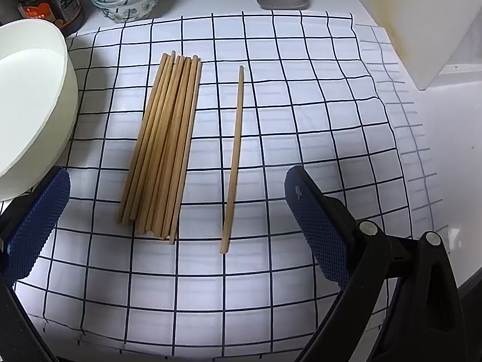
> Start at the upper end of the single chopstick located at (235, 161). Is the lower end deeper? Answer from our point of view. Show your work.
Ends: lower (223, 255); upper (242, 66)
Axis, upper to lower (right, down, forward): [-0.08, 0.95, -0.30]
Result: No.
